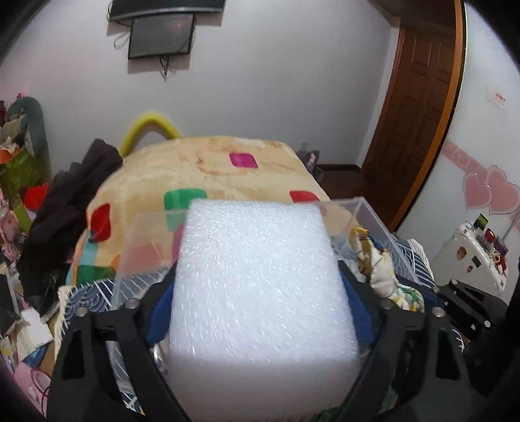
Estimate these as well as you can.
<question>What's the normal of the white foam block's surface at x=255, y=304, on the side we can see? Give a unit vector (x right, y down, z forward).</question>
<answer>(0.07, -0.70, -0.71)</answer>
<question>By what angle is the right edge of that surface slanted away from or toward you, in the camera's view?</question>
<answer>Away by 3 degrees.</answer>
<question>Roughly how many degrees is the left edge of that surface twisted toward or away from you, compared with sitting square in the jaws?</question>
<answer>Toward by 3 degrees.</answer>
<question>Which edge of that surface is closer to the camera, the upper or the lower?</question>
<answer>Lower.</answer>
